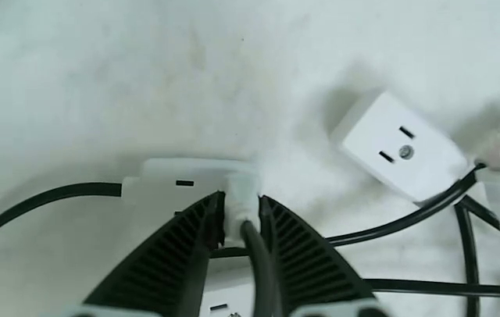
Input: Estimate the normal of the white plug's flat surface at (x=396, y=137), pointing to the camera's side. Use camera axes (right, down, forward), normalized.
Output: [0.02, 0.06, -1.00]
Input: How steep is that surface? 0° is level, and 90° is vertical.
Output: 3 degrees
